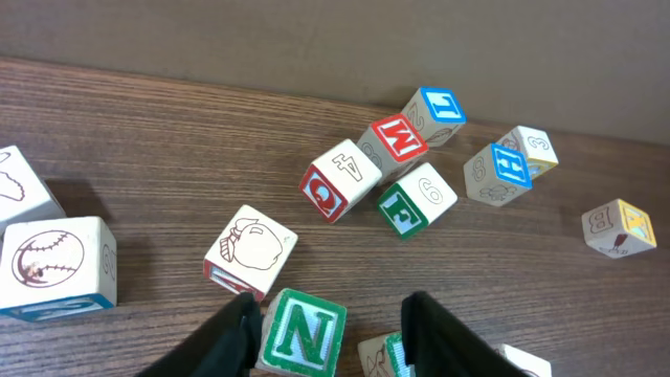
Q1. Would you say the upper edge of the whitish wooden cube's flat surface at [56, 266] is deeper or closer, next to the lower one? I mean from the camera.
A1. deeper

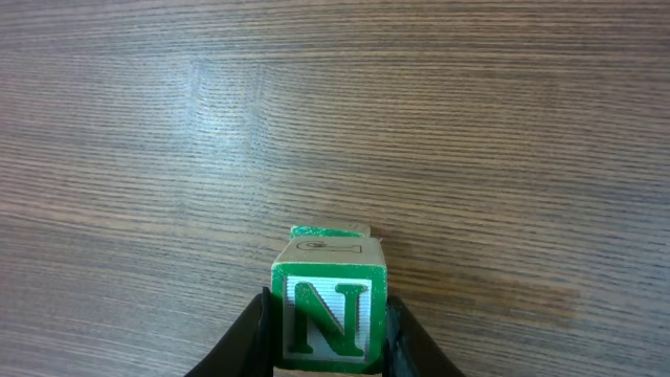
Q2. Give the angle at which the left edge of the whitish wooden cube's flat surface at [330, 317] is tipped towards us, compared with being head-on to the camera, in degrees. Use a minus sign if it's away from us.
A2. -5

